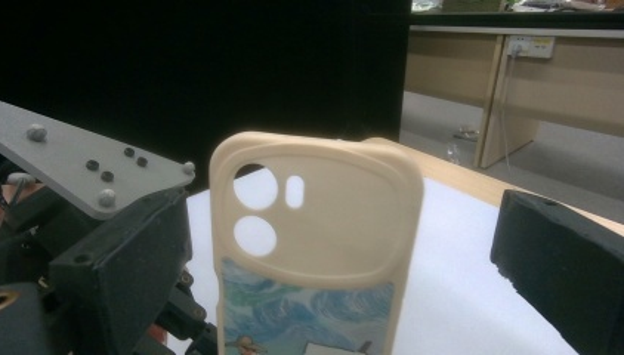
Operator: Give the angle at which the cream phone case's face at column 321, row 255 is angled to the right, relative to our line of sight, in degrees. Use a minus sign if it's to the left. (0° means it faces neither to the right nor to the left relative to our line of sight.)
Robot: -7
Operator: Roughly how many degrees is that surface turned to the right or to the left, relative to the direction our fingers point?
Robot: 8° to the left
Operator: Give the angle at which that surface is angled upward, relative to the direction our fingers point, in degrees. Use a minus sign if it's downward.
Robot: -1
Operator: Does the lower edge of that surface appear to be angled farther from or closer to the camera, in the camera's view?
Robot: farther from the camera
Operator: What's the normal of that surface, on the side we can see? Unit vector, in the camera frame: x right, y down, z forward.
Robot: x=-0.13, y=0.31, z=-0.94
